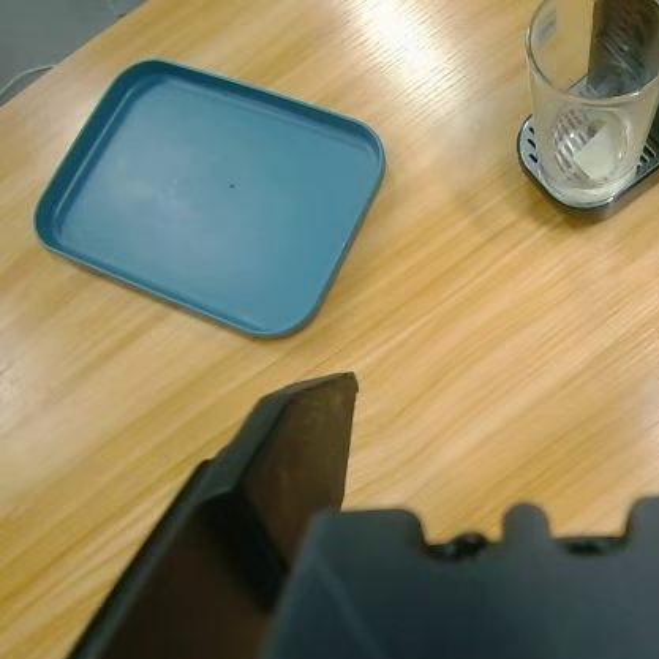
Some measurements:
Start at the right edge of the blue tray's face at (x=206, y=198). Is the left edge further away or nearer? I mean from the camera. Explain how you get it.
Normal (right, down, forward): (-0.40, -0.31, -0.86)
Result: Further away
